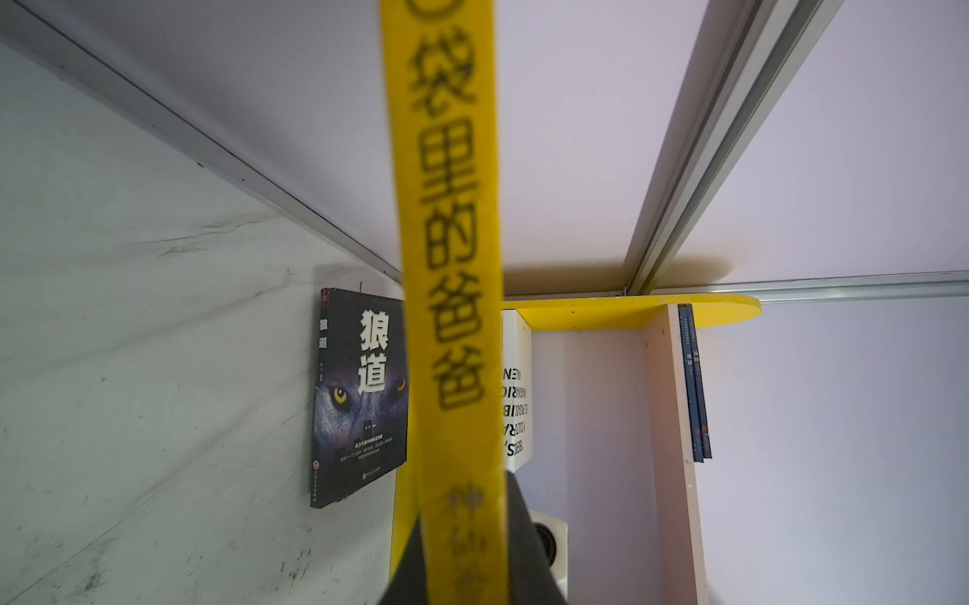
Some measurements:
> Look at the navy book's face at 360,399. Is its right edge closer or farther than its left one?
farther
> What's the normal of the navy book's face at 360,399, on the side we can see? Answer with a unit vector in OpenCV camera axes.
[0.92, -0.02, -0.40]
